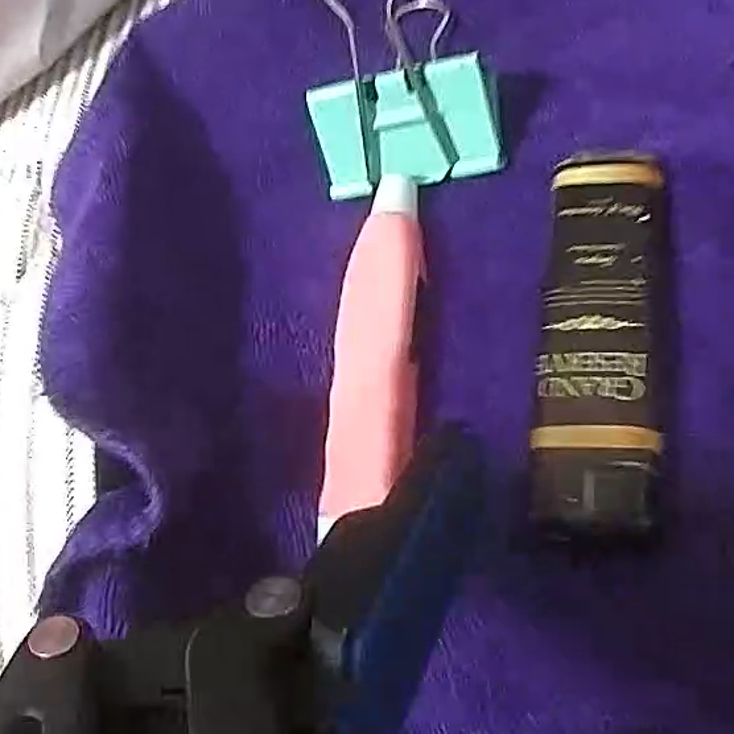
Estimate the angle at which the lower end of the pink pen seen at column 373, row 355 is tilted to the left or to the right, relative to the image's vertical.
Left by 6 degrees.

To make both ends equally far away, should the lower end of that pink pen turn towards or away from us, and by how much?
Turn it away from us by 26 degrees.

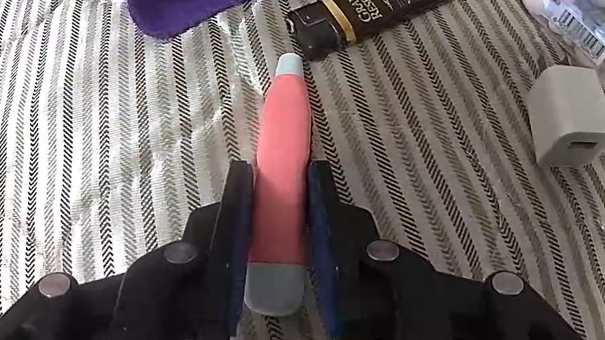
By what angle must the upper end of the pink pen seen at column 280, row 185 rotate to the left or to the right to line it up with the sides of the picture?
Turn it left by 4 degrees.

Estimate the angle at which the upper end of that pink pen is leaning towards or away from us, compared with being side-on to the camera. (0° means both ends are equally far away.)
Away by 24 degrees.

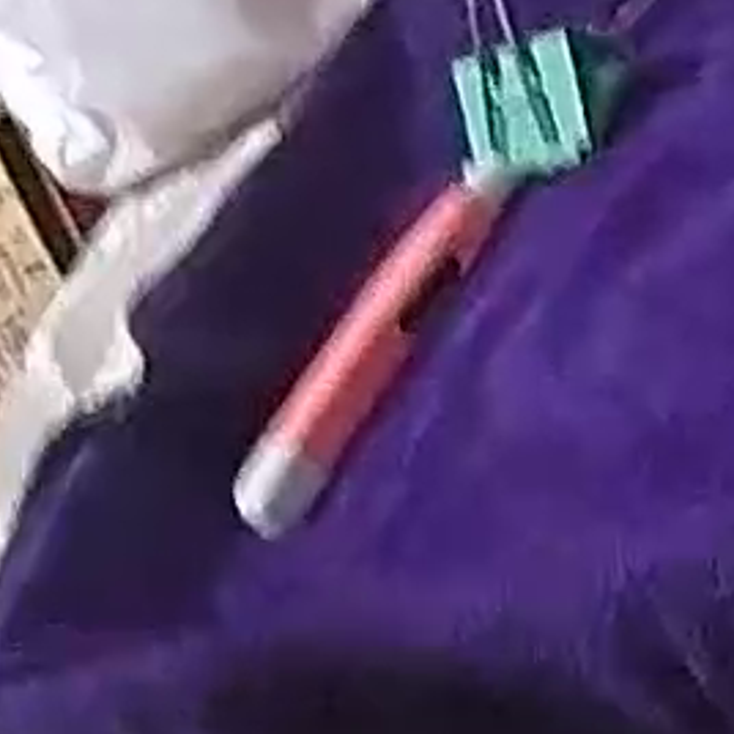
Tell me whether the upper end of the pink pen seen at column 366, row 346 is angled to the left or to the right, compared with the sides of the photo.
Right.

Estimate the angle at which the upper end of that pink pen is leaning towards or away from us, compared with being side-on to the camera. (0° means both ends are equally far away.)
Away by 19 degrees.

